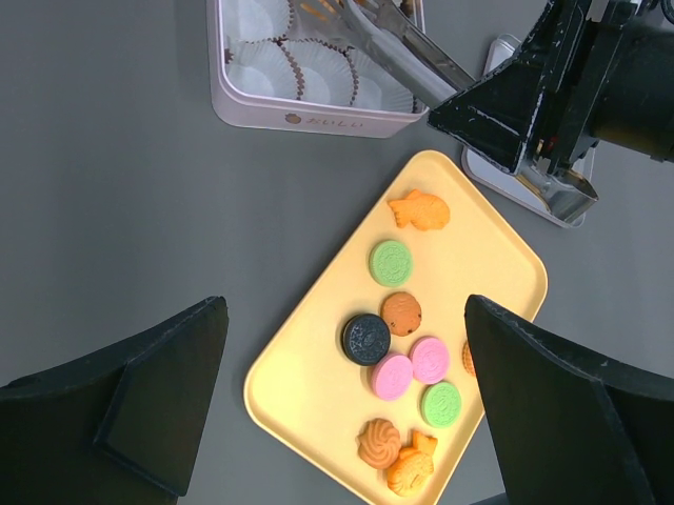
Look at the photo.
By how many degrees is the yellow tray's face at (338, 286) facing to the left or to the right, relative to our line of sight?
to the right by 23 degrees
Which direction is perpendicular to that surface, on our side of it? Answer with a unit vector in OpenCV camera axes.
x=0.39, y=-0.09, z=-0.91
